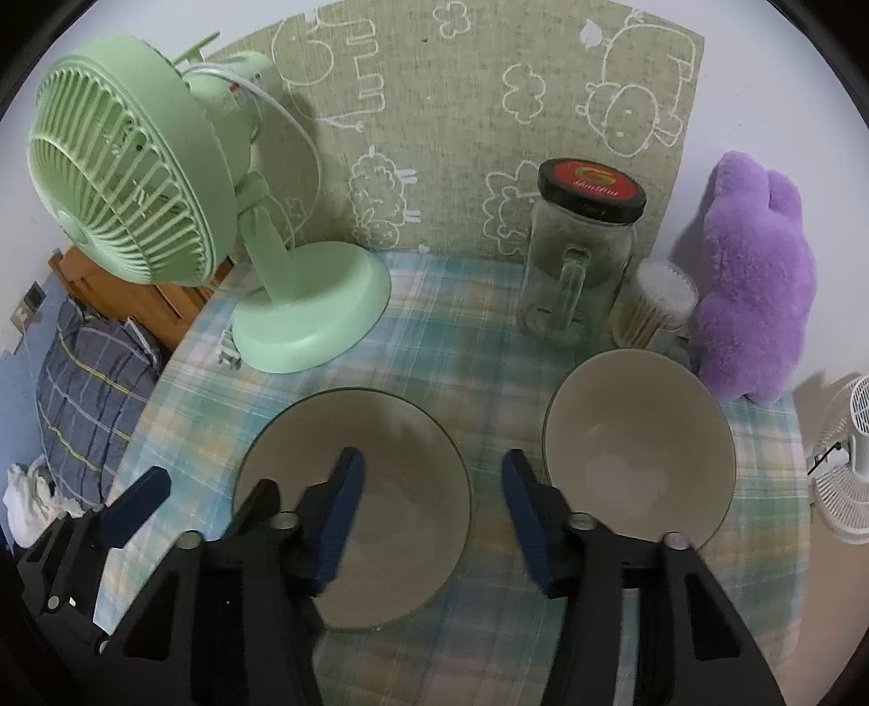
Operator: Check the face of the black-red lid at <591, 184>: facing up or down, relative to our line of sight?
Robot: up
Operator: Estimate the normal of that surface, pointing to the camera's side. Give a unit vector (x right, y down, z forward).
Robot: (-0.08, -0.56, -0.82)
